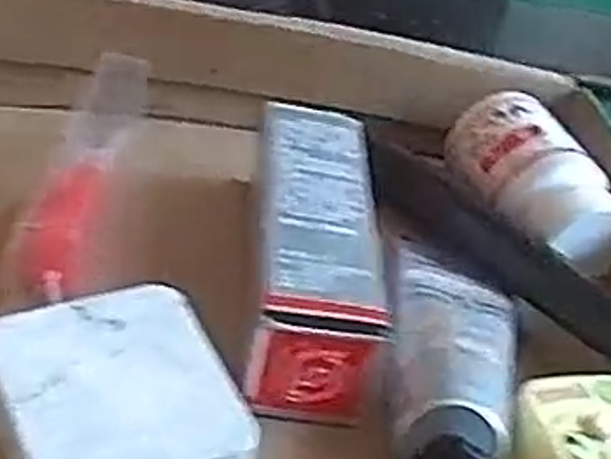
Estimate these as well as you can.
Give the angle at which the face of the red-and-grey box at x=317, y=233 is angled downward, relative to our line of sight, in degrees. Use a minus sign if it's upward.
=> -54
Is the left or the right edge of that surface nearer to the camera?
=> left
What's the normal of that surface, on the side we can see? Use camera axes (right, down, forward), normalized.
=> (0.22, -0.79, -0.57)
